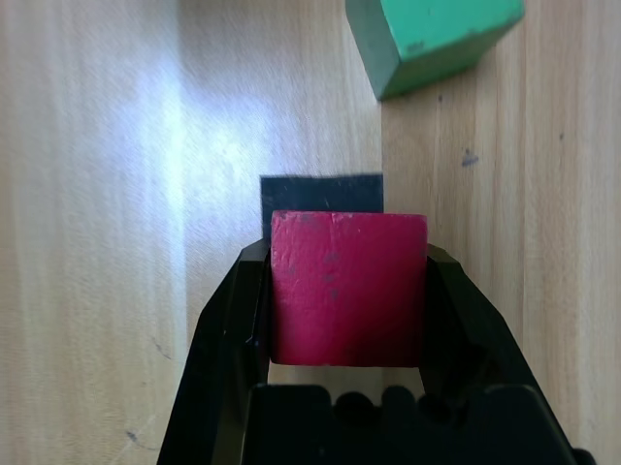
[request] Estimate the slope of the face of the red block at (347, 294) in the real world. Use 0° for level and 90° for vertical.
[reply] 4°
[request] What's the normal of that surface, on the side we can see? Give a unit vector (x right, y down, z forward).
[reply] [0.07, -0.01, -1.00]
